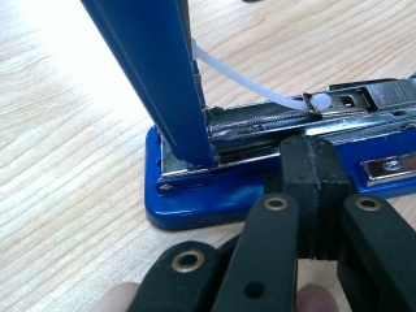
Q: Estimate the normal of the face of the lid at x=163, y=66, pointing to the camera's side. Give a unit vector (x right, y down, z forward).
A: [0.11, 0.82, -0.56]
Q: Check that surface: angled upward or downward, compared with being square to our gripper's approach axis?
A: downward
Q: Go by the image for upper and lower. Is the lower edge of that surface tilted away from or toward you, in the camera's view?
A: away from me
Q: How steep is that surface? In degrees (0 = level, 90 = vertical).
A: 89°
